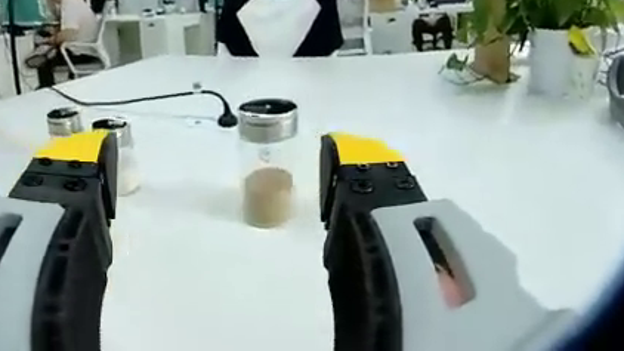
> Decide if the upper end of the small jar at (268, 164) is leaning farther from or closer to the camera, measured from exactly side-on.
Closer to the camera
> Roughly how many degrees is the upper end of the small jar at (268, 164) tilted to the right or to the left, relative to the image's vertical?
3° to the right
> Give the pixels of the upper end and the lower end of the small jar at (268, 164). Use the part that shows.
(270, 99) and (264, 227)
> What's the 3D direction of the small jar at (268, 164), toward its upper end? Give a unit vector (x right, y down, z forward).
(0.06, -0.84, -0.54)
